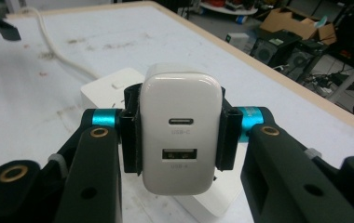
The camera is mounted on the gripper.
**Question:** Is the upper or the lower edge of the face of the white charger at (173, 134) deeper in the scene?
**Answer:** lower

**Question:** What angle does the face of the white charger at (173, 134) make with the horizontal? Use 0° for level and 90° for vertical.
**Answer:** 62°

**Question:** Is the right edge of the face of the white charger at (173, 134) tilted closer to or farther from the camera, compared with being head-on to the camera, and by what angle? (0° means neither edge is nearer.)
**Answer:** farther by 5°

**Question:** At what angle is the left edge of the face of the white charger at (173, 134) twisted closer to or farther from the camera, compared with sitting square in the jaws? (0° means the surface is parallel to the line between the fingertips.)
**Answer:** 0°

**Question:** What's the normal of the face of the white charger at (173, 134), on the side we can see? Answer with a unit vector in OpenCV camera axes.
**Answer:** [0.10, 0.29, -0.95]

